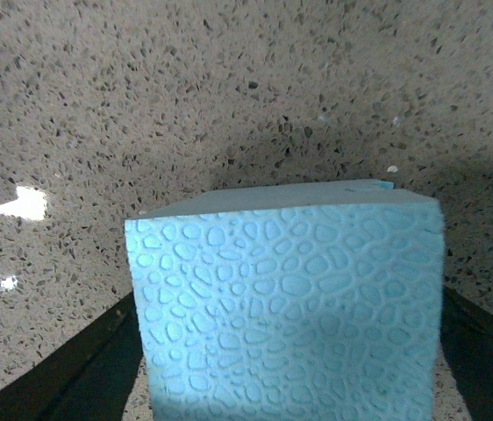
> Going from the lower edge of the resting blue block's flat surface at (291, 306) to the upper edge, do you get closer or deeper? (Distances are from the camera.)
closer
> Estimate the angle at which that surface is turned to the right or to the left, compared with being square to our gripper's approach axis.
left by 7°
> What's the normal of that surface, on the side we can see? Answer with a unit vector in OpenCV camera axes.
[-0.14, 0.14, -0.98]
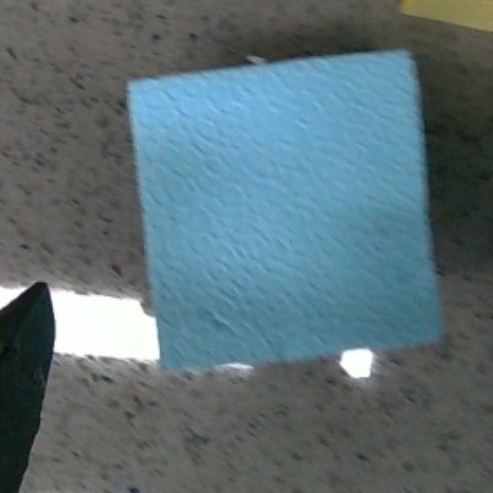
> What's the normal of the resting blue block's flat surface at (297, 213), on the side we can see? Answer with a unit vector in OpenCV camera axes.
[-0.07, 0.13, -0.99]
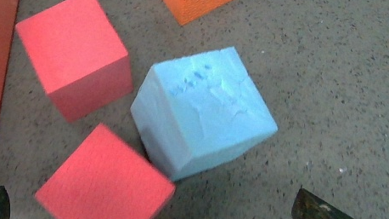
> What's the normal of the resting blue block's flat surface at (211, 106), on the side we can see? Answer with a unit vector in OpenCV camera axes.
[0.33, -0.47, -0.82]
